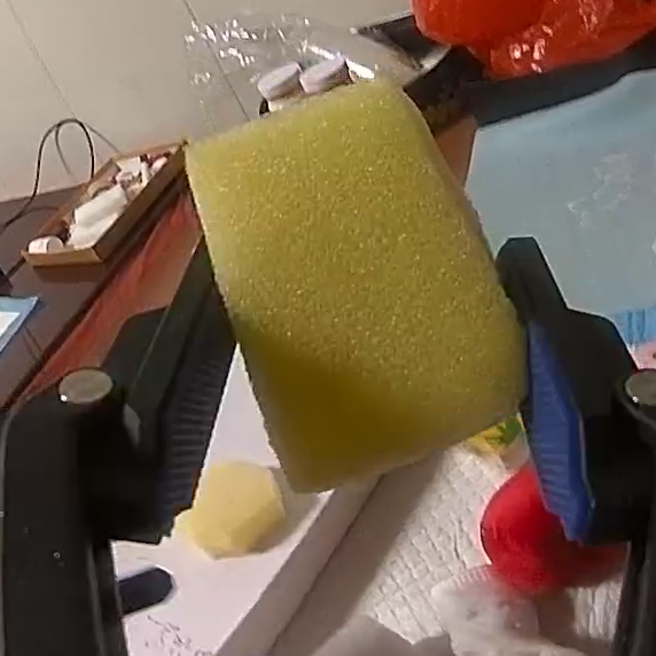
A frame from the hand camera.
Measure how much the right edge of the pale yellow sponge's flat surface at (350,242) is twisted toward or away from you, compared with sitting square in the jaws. toward by 3°
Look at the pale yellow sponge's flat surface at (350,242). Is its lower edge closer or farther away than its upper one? closer
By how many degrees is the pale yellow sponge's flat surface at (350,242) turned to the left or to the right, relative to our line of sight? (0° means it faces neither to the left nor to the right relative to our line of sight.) left by 5°
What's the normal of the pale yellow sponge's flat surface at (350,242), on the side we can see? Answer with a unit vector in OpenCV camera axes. x=-0.11, y=-0.18, z=-0.98
